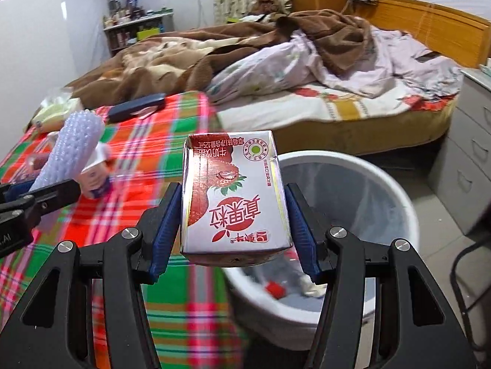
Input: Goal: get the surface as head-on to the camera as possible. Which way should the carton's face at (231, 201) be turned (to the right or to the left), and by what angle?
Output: turn it 4° right
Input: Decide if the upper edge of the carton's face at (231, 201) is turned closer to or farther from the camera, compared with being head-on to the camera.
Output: farther
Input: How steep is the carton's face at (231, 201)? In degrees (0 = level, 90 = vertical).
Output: 12°
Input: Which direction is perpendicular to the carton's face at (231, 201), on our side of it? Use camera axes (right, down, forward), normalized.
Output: [-0.02, -0.52, -0.86]
